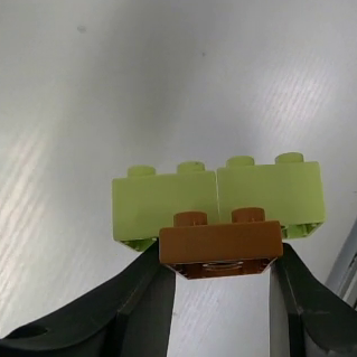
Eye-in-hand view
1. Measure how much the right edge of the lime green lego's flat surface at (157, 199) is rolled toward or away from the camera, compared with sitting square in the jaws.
0°
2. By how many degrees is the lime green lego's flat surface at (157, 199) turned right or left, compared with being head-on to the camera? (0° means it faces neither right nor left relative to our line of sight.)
10° left
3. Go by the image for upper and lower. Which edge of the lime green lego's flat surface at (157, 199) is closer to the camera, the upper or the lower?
Lower
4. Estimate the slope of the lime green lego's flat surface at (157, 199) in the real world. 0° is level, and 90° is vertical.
28°
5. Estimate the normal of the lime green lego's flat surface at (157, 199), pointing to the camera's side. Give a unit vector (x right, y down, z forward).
[-0.13, -0.26, -0.96]
